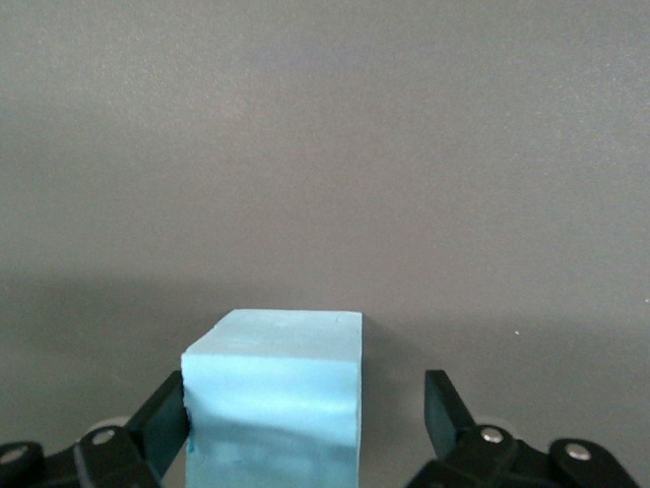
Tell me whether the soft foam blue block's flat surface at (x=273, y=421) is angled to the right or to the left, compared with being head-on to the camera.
To the left.
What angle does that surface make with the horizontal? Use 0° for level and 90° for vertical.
5 degrees.
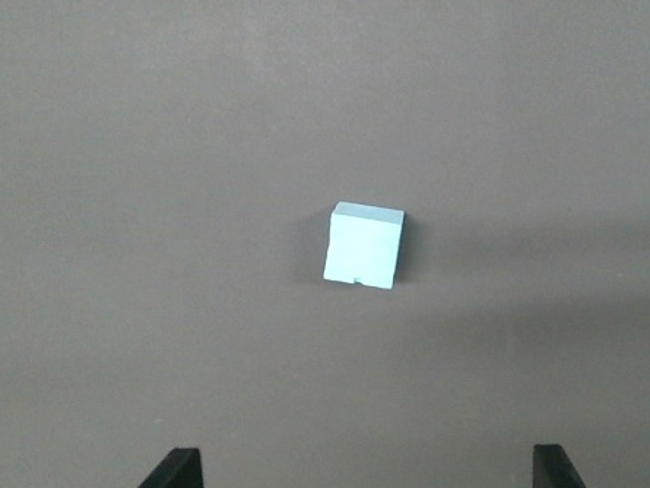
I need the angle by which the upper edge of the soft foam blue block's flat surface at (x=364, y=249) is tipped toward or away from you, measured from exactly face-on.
Toward me by 11 degrees.
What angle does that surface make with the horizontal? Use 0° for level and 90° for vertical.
5 degrees.
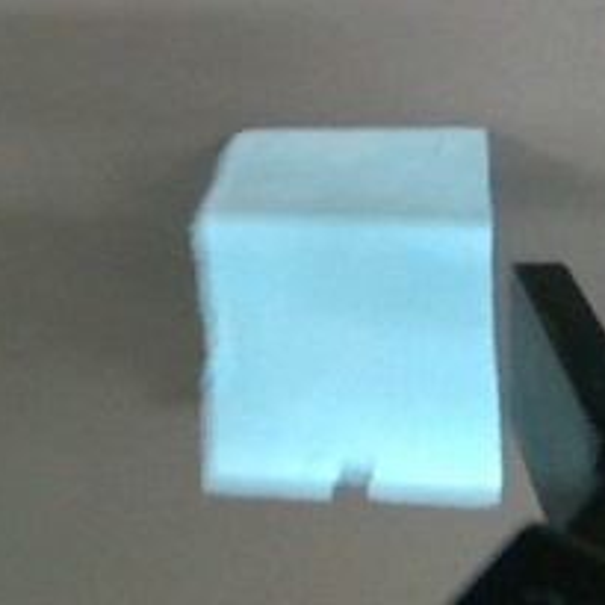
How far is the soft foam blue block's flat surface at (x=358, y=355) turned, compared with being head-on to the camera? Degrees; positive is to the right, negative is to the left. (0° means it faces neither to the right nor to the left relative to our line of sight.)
-6
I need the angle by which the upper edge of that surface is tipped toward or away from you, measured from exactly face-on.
Toward me by 29 degrees.
